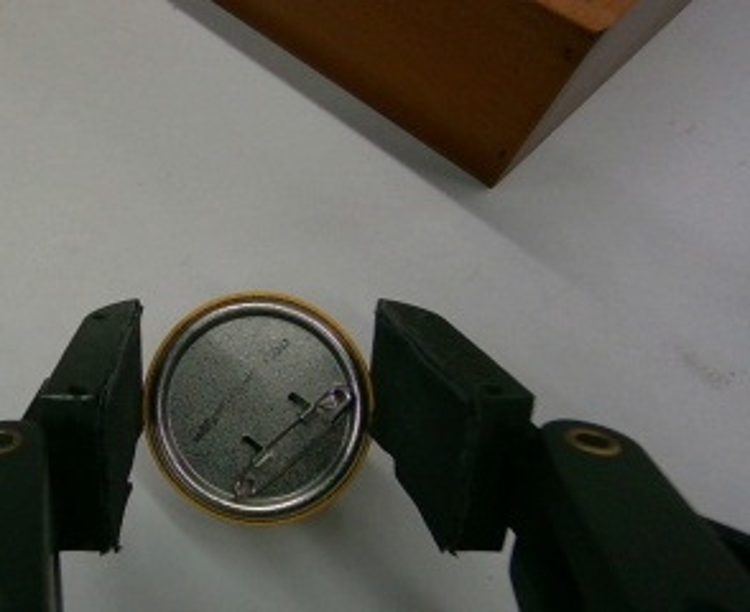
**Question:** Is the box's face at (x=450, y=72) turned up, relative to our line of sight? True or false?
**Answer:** false

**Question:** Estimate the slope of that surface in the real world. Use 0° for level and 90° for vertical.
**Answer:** 89°

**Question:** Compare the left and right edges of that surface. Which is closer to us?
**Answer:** the right edge

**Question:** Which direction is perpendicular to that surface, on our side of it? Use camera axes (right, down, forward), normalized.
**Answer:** x=-0.64, y=0.63, z=-0.43

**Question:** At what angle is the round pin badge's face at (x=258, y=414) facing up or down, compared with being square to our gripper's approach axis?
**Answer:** 34° up

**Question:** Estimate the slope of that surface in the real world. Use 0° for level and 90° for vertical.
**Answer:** 9°

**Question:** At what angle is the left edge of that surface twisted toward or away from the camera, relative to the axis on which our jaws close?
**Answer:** 5° away from the camera

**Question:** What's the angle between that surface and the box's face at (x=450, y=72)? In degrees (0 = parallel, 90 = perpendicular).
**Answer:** 84°

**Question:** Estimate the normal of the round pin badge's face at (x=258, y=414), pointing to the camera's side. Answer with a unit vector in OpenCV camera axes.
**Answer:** x=0.19, y=-0.27, z=-0.94

